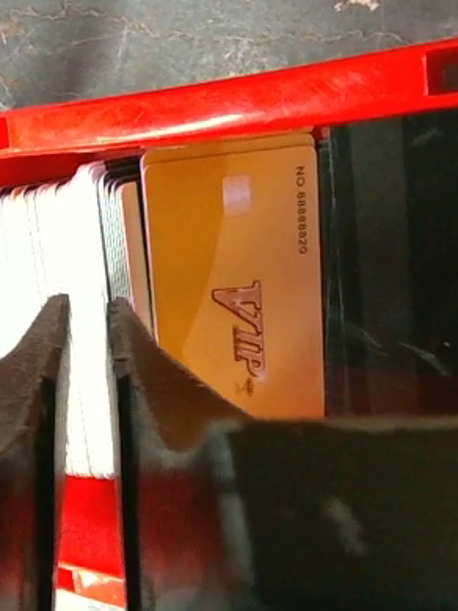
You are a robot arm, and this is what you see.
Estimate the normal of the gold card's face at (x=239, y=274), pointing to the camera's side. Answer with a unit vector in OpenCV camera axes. x=0.31, y=0.30, z=-0.90
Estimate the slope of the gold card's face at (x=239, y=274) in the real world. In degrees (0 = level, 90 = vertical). 37°.
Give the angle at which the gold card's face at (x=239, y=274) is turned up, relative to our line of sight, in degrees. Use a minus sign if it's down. -16
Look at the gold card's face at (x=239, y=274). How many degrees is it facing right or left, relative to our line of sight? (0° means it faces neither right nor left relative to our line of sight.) 19° right.
